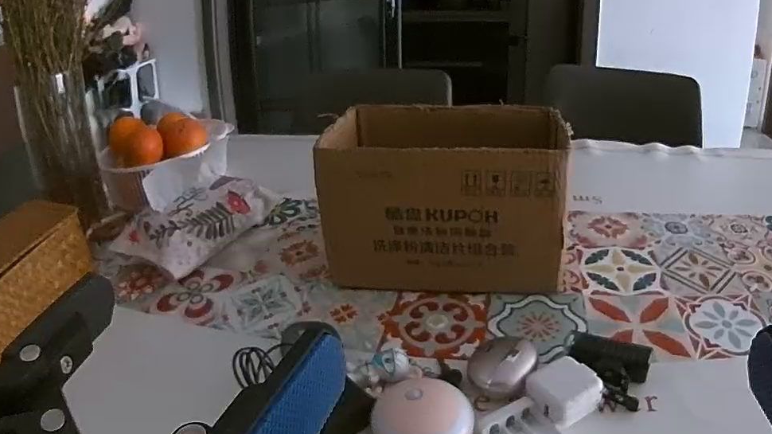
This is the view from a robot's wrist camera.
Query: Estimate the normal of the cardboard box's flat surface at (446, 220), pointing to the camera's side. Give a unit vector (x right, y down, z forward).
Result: [-0.24, 0.48, -0.84]
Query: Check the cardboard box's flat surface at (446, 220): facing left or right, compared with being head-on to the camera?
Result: left
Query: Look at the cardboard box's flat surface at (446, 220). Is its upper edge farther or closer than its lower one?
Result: closer
